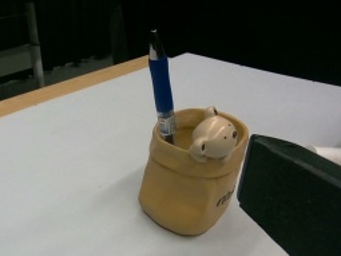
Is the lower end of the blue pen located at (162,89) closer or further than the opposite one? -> further
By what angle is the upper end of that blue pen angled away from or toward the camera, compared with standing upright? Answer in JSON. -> {"direction": "toward", "degrees": 9}
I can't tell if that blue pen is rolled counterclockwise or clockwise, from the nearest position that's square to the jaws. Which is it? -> counterclockwise
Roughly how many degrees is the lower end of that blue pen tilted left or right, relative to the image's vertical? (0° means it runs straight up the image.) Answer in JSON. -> {"direction": "right", "degrees": 8}
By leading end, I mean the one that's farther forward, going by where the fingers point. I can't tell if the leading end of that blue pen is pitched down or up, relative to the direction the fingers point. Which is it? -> down
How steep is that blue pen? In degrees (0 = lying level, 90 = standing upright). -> 74°
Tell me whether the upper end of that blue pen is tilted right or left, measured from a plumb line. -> left
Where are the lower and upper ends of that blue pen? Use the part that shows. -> (170,144) and (153,30)
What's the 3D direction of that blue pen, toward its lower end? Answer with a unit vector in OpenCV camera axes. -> x=0.12, y=0.79, z=0.60
